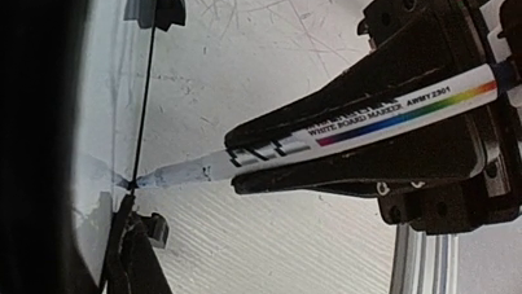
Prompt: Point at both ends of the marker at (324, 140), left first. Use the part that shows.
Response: (136, 182) and (506, 74)

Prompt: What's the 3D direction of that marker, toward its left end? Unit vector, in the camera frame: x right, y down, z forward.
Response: x=-0.94, y=0.22, z=0.24

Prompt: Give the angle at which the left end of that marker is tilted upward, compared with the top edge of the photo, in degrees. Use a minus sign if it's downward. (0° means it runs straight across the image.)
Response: -16

